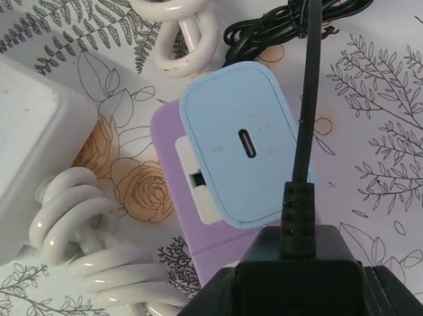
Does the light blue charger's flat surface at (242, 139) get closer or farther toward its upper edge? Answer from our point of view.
farther

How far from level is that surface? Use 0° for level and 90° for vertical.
3°

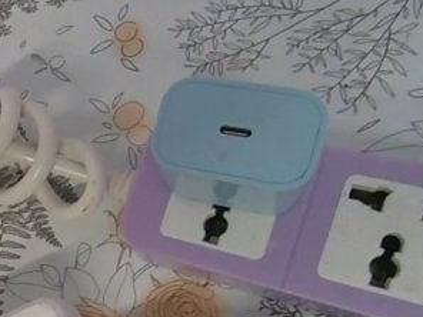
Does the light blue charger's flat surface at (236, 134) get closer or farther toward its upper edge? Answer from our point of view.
farther

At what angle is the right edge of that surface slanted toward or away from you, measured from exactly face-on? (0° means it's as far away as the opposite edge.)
1° toward

